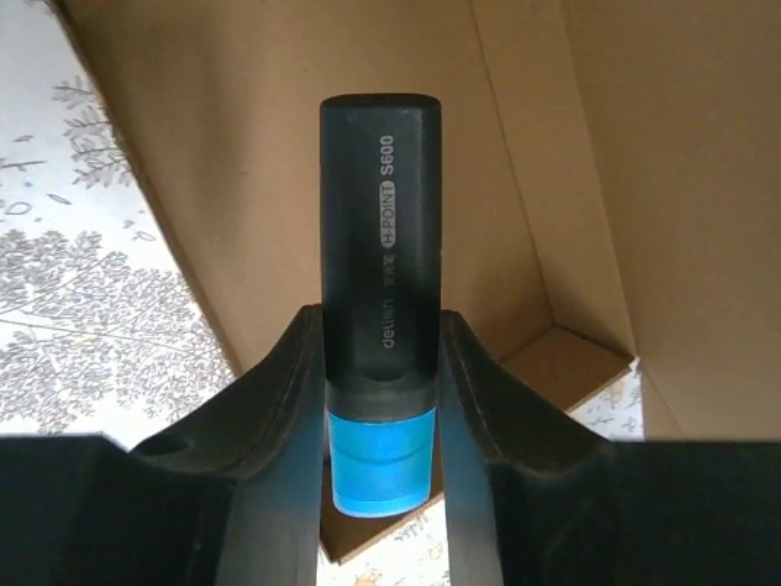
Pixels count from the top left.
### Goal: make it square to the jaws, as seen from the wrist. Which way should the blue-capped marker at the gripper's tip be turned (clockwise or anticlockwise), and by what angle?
Turn it anticlockwise by 1 degree

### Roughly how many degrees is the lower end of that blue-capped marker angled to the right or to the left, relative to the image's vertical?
0 degrees

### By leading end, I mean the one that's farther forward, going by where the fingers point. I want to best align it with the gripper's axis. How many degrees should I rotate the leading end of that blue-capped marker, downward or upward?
Turn it downward by 51 degrees

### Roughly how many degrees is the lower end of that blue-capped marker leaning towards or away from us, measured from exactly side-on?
Away from us by 18 degrees

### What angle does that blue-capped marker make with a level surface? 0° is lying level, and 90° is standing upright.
2 degrees

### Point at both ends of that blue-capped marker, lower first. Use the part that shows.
(381, 516) and (384, 95)

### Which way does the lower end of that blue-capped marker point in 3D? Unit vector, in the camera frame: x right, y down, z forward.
x=-0.01, y=0.96, z=0.27

